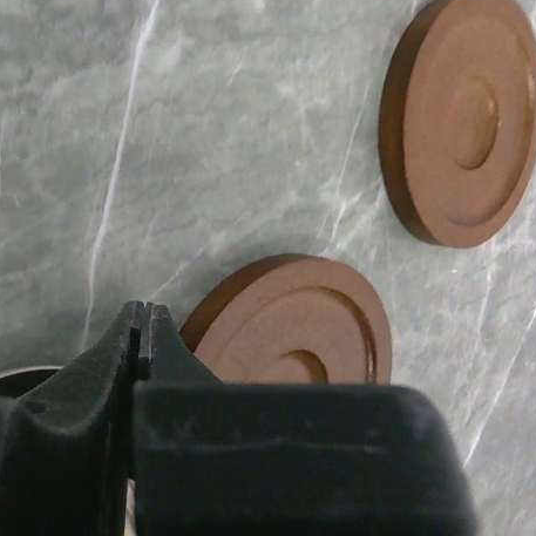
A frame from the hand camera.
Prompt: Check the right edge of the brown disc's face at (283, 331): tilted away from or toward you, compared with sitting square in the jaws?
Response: away from me

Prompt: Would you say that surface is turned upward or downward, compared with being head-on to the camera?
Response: downward

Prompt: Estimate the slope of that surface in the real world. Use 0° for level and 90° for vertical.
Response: 4°

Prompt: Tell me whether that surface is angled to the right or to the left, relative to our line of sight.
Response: to the right

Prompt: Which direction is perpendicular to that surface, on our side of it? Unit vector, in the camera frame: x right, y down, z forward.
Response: [0.66, 0.25, -0.71]

